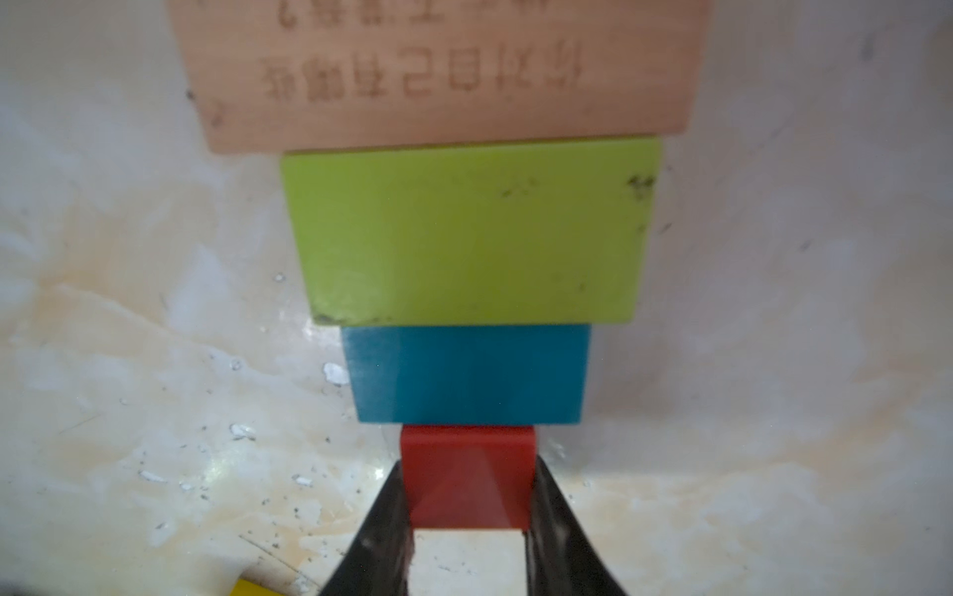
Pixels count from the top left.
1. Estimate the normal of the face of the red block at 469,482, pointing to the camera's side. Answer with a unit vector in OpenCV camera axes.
(-0.01, 0.39, -0.92)
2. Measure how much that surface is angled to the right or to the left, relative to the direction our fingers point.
Left by 2 degrees.
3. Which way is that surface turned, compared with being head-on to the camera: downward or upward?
Down.
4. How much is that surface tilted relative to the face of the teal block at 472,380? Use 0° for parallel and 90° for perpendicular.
2 degrees.
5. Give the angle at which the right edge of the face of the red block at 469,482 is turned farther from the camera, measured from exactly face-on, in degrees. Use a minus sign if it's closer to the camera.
-3
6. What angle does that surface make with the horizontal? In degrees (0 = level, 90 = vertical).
2 degrees.
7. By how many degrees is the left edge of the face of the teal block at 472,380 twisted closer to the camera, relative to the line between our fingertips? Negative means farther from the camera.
-3
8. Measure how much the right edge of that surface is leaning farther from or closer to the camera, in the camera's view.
Closer by 3 degrees.
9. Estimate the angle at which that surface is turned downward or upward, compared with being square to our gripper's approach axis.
Up by 3 degrees.
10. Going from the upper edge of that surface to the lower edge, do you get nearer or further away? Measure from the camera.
Further away.
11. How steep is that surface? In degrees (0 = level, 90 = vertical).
1 degree.
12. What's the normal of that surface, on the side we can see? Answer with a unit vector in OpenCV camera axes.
(-0.03, 0.42, -0.91)
